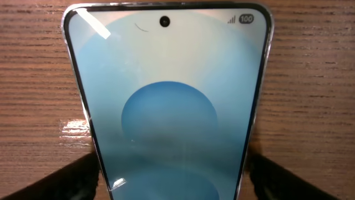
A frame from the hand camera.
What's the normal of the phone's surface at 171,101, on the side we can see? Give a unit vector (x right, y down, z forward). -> (0.00, 0.44, -0.90)
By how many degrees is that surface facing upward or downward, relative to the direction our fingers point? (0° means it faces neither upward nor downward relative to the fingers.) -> 0°
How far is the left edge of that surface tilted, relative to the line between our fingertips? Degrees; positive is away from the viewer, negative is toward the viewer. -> 0
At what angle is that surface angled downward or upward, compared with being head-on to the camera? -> Down by 27°
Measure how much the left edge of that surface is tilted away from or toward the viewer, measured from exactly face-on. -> Away by 2°
